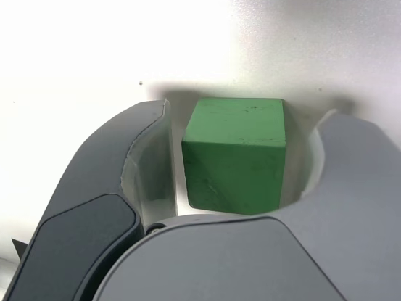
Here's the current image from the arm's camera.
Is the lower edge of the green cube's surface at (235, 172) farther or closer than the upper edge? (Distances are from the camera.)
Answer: Farther
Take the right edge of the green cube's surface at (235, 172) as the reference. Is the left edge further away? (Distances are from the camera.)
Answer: Yes
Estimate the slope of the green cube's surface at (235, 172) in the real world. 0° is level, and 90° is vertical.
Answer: 4 degrees
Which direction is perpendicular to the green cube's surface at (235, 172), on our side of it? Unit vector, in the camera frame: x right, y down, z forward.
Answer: [-0.22, 0.55, -0.80]
